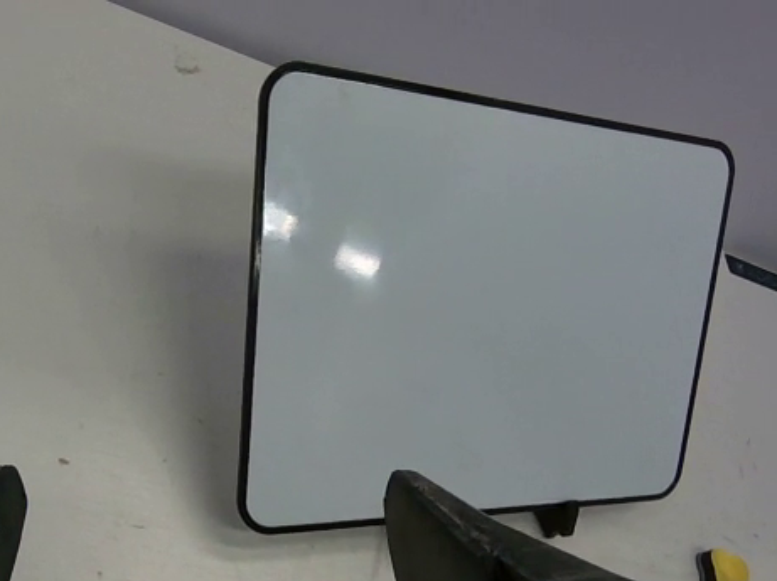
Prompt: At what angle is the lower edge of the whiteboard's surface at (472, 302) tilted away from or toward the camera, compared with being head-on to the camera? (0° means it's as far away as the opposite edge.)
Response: Away by 5°

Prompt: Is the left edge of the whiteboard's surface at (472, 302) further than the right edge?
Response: No

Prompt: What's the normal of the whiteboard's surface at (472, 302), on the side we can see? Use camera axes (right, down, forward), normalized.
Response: [0.53, 0.04, -0.84]

